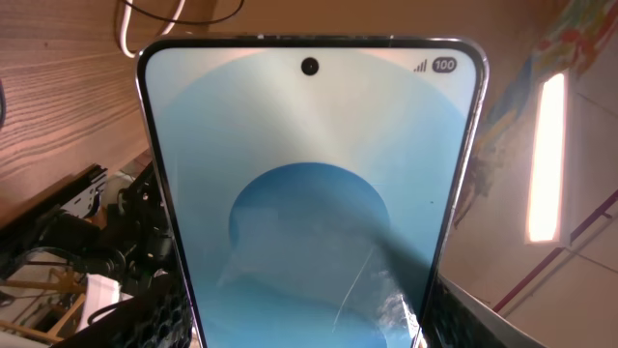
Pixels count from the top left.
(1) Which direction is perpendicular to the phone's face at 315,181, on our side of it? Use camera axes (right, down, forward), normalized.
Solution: (0.00, 0.43, -0.90)
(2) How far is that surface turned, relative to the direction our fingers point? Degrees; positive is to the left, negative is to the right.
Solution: 0
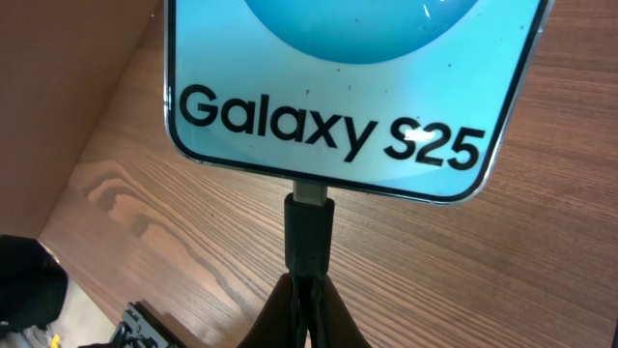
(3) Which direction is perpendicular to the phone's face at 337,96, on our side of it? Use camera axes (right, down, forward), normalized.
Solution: (-0.12, 0.28, -0.95)
